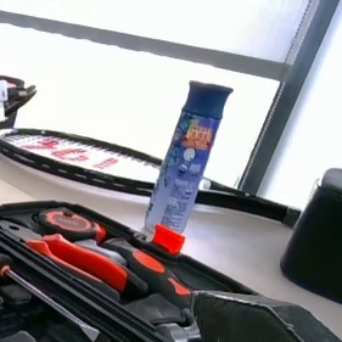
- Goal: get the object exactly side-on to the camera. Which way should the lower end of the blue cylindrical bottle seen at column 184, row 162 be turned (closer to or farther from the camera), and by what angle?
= Turn it 6° closer to the camera
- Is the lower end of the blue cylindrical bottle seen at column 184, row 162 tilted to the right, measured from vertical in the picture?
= No
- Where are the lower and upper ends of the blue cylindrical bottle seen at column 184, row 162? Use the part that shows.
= column 161, row 233 and column 210, row 83
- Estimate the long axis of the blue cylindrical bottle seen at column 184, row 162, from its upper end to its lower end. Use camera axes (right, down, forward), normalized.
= x=-0.27, y=0.96, z=0.12
